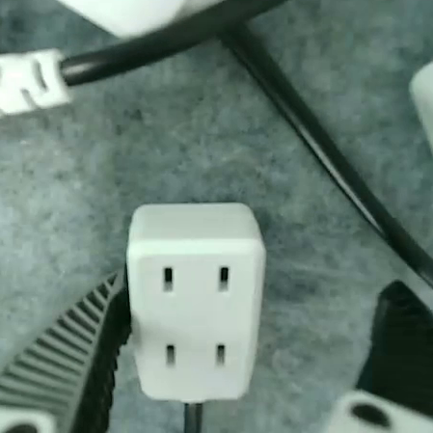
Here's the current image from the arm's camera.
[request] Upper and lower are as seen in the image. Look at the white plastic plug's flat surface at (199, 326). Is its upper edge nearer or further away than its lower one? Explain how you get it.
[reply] Normal (right, down, forward): (0.09, 0.47, -0.88)
Result: Nearer
